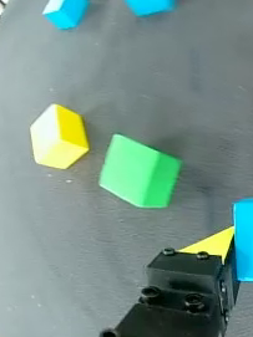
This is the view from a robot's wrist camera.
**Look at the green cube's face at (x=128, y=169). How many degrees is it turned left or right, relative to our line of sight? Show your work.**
Normal (right, down, forward): x=-0.55, y=-0.11, z=-0.83
Result: left by 33 degrees

